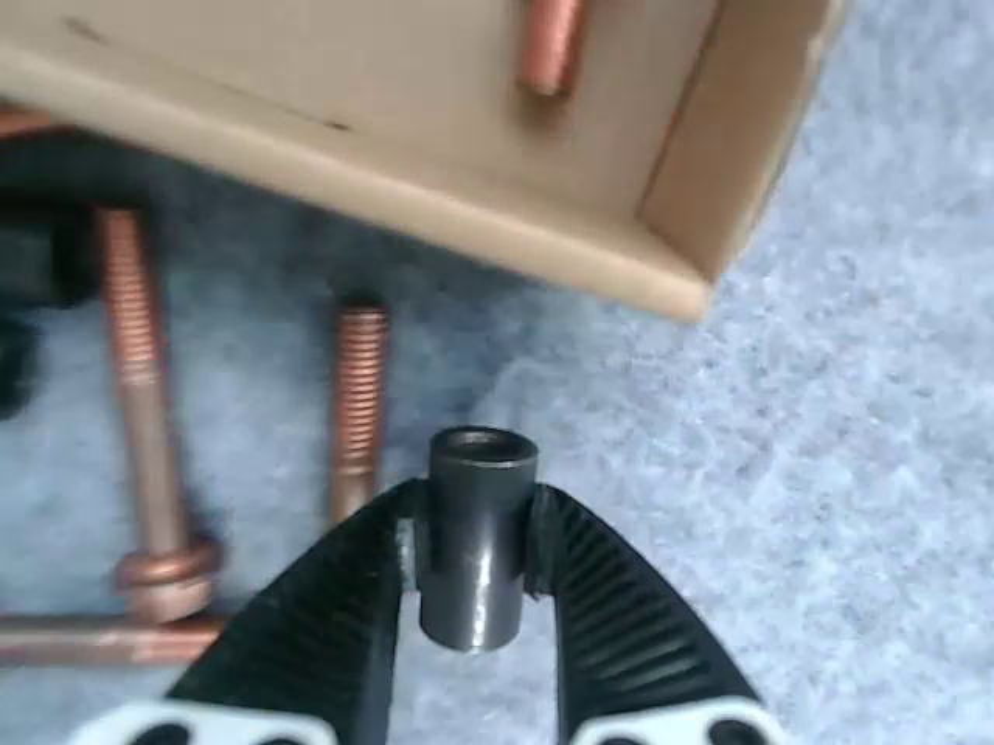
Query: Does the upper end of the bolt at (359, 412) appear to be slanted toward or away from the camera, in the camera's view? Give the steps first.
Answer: Ends: upper (368, 303); lower (349, 524)
Axis, lower to upper (right, down, forward): (0.13, -0.96, -0.25)
Result: toward
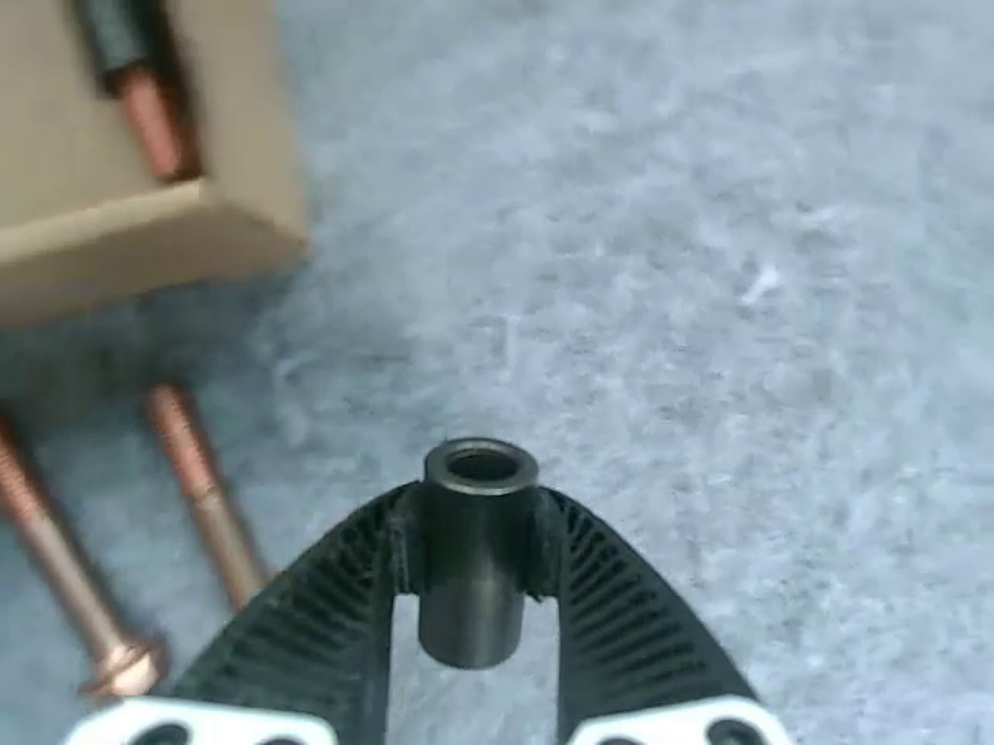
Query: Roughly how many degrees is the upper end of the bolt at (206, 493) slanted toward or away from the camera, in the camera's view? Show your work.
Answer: Ends: upper (157, 385); lower (254, 601)
Axis, lower to upper (right, down, forward): (-0.42, -0.90, 0.05)
Result: 4 deg away
